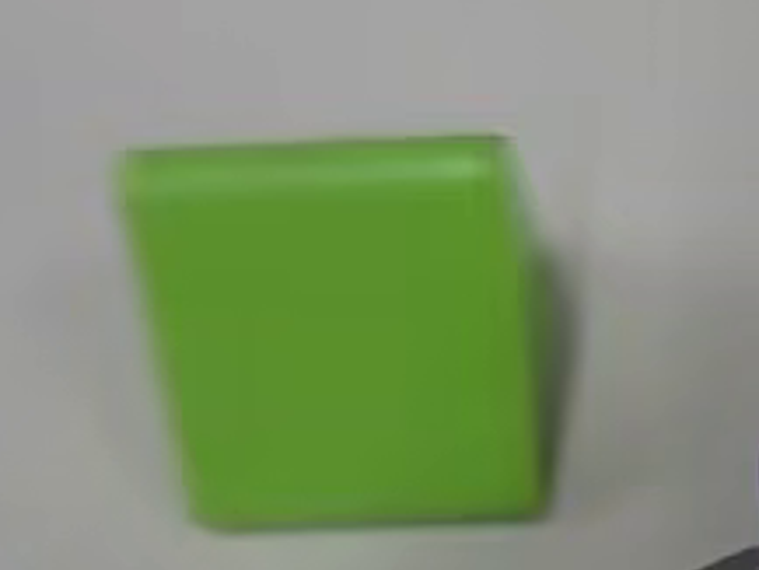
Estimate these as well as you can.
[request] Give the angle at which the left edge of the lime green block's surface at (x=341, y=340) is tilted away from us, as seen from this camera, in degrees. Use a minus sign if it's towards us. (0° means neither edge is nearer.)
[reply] 10
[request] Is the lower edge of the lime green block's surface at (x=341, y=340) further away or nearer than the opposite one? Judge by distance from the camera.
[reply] Further away.
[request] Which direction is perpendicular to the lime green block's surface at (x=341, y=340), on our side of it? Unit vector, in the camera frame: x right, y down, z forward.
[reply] x=-0.14, y=0.42, z=-0.90
